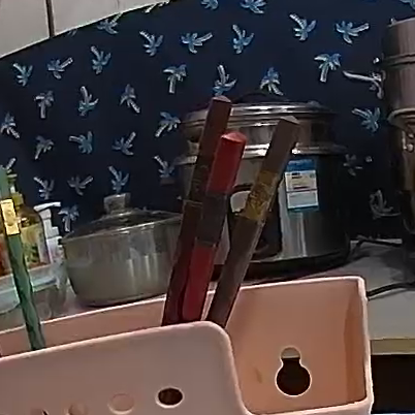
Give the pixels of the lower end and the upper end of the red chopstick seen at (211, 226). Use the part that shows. (189, 322) and (235, 132)
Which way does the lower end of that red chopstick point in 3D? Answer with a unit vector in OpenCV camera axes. (-0.19, 0.89, 0.41)
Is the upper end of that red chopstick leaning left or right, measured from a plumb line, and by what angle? 20 deg right
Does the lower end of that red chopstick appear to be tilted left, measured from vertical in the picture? yes
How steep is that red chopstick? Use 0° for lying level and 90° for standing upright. 60 deg
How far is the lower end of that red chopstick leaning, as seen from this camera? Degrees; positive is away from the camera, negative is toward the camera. 27
